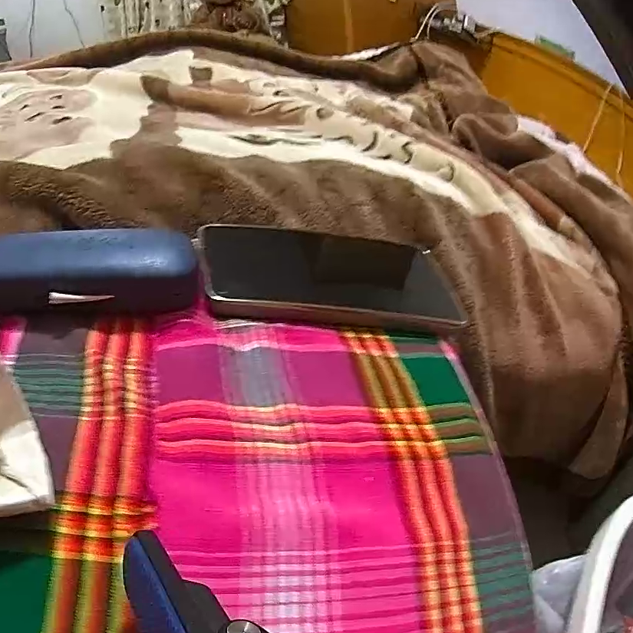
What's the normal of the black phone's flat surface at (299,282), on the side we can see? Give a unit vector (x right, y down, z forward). (0.23, -0.75, -0.62)
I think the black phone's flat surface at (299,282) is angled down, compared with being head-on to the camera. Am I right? nope
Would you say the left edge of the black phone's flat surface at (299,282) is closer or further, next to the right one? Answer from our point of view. closer
